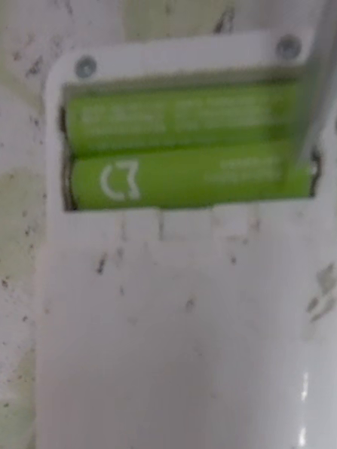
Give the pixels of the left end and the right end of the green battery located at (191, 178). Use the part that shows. (71, 189) and (313, 167)
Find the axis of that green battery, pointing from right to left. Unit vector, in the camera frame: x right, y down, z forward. (-0.99, 0.08, 0.15)
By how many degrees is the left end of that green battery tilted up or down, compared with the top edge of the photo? Down by 5 degrees.
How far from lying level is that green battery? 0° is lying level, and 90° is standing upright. 15 degrees.
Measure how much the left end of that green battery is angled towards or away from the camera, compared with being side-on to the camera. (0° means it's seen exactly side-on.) Away by 6 degrees.
